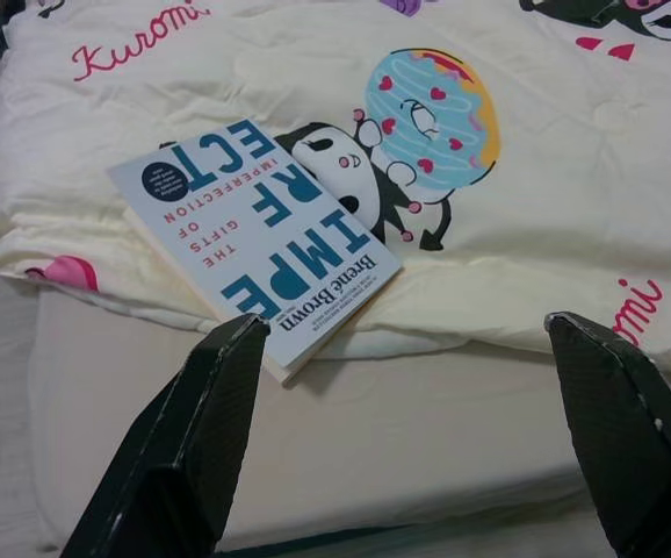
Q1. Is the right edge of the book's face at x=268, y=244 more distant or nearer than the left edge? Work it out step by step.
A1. Normal (right, down, forward): x=0.24, y=-0.46, z=-0.85
Result: More distant

